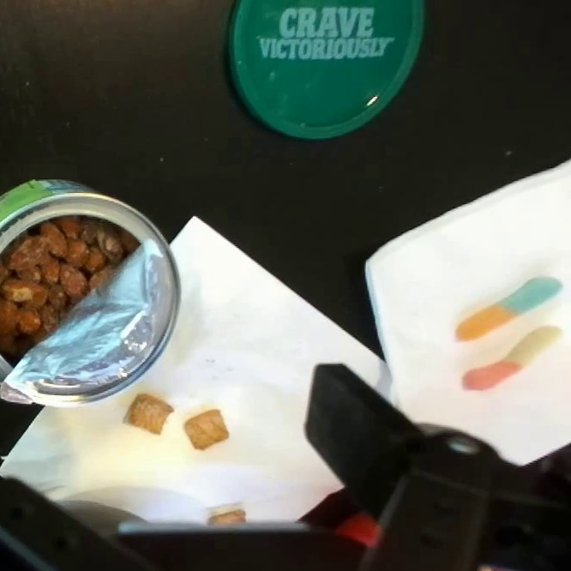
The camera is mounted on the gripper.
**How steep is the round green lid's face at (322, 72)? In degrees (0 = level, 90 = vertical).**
3 degrees

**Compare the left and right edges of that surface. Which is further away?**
the right edge

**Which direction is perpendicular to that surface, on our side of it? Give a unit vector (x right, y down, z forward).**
x=0.50, y=0.26, z=-0.83

